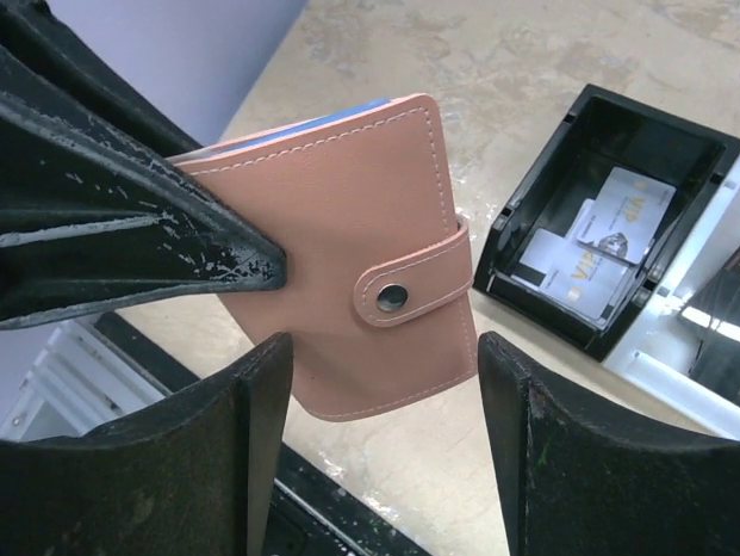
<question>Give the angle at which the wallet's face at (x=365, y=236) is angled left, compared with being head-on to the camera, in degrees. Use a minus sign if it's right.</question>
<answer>-10</answer>
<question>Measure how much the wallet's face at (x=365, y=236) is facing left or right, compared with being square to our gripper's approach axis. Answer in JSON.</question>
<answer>{"direction": "right", "degrees": 13}</answer>
